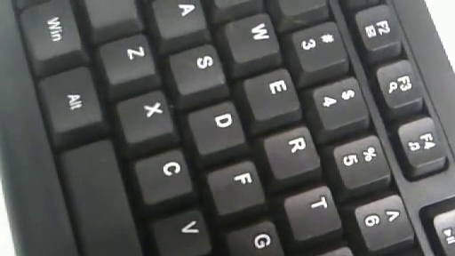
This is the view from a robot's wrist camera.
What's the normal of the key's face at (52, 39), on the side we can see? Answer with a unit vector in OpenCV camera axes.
[-0.15, -0.30, -0.94]
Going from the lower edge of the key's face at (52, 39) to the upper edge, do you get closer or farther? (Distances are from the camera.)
Farther
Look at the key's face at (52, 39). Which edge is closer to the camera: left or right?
Right
